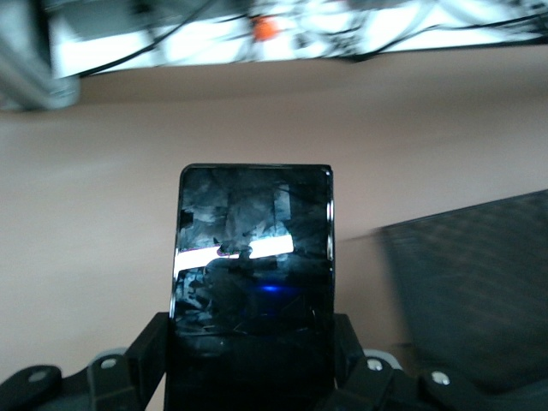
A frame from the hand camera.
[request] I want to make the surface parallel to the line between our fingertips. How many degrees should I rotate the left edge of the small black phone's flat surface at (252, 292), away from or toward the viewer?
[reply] turn it 3° toward the viewer
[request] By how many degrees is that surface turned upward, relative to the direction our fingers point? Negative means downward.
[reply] 17
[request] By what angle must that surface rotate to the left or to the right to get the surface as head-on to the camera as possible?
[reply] turn it 6° to the right
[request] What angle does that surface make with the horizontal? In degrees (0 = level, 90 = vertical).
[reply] 8°
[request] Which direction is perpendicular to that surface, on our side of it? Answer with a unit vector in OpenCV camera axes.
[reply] (-0.05, -0.18, -0.98)
